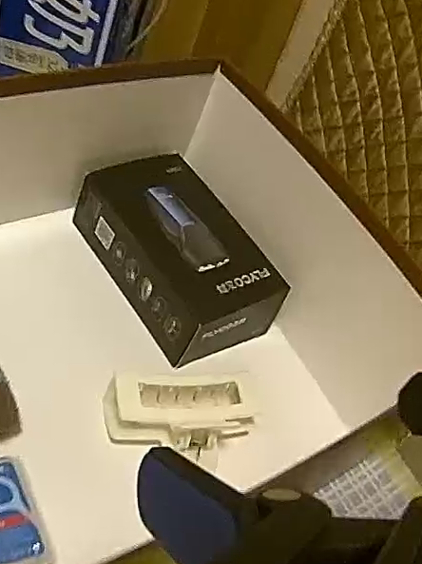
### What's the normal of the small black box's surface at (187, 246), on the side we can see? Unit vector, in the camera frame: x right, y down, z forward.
[0.36, -0.60, -0.71]

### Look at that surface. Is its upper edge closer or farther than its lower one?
Farther

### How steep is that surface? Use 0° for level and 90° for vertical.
2 degrees

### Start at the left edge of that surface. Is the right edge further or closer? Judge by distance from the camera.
Further

